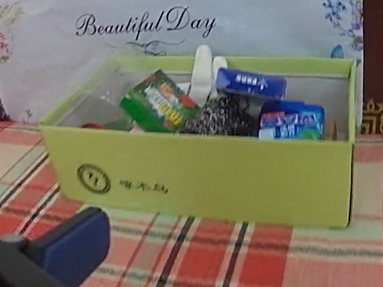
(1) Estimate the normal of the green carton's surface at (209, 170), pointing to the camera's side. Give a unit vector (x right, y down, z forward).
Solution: x=-0.30, y=0.57, z=-0.77
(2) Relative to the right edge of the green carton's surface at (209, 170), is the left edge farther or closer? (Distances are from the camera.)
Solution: farther
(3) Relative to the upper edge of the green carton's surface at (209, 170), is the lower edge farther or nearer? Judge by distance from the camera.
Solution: farther
